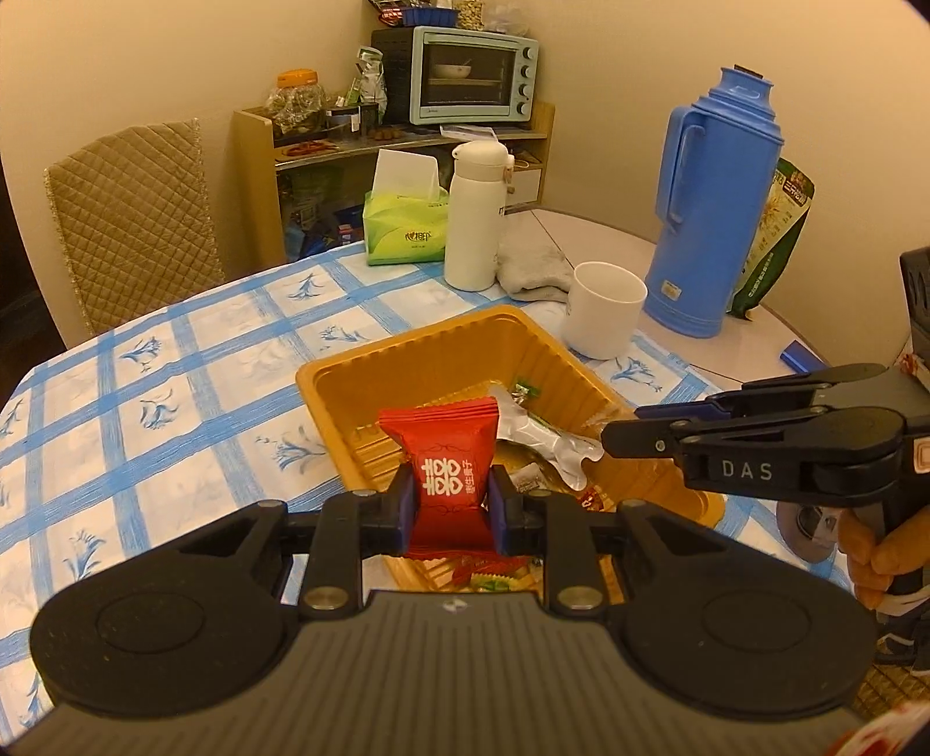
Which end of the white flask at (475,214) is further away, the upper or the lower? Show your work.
Ends: upper (484,139); lower (466,290)
Axis, lower to upper (right, down, forward): (0.11, -0.74, -0.67)
Result: lower

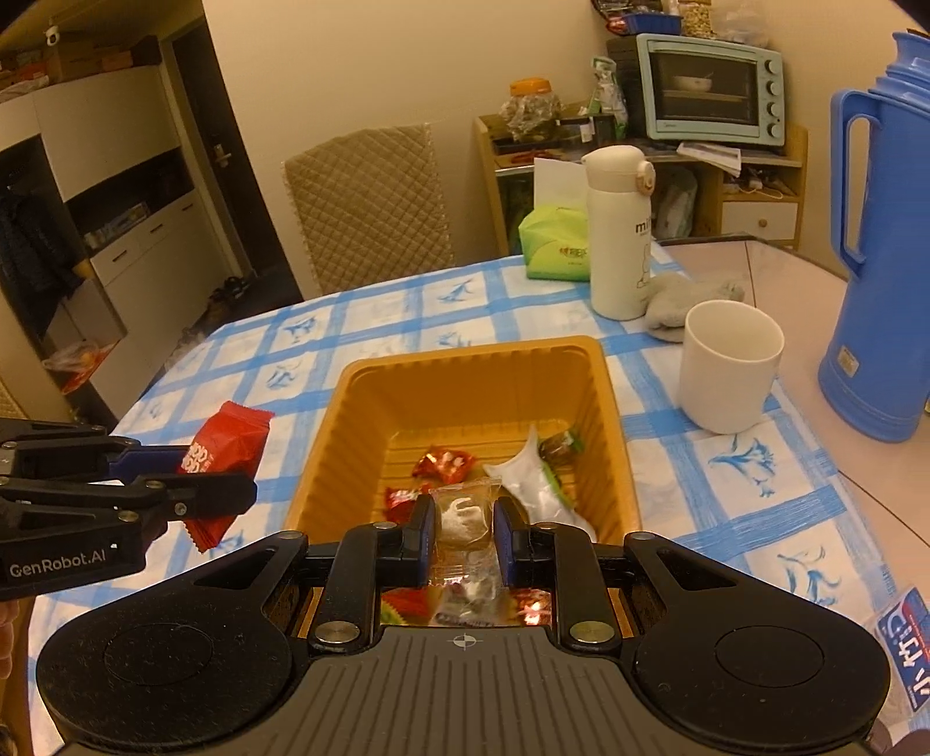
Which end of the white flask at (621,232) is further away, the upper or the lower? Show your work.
Ends: upper (620,145); lower (618,320)
Axis, lower to upper (right, down, forward): (-0.15, -0.76, -0.63)
Result: lower

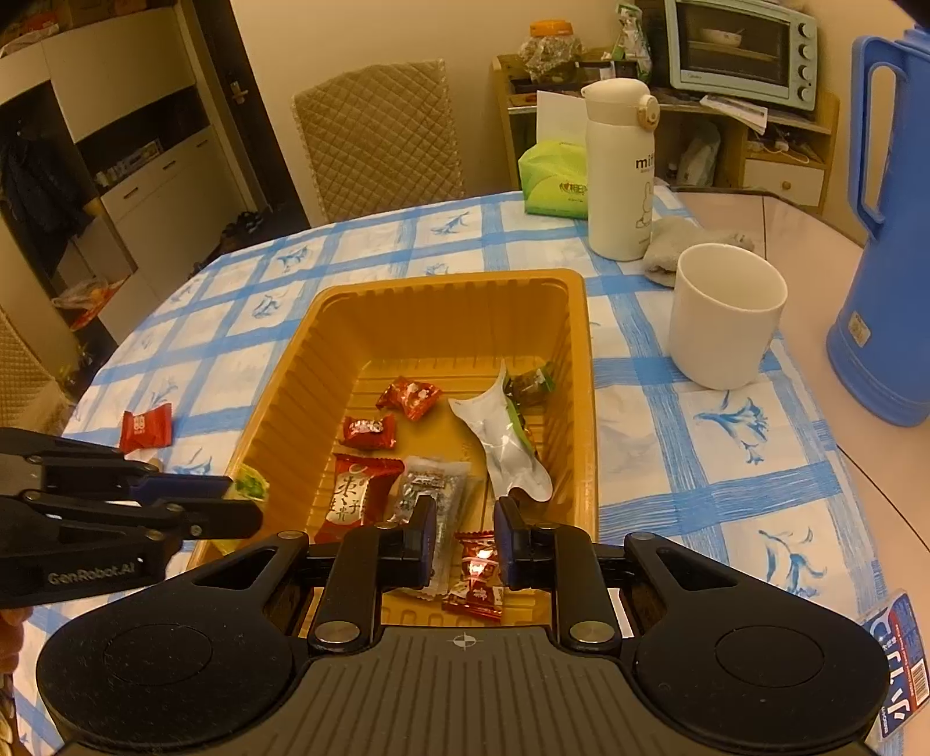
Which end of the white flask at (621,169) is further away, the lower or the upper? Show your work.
Ends: upper (619,77); lower (619,262)
Axis, lower to upper (right, down, forward): (-0.16, -0.69, -0.71)
Result: lower

